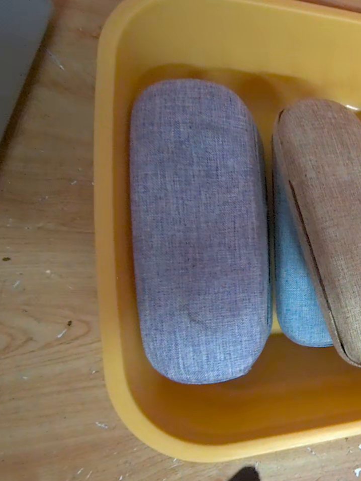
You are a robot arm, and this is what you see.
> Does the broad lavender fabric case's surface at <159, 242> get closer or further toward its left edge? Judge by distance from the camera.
further
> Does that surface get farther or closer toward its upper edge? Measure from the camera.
farther
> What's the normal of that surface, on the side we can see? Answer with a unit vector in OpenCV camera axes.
(-0.21, -0.23, -0.95)
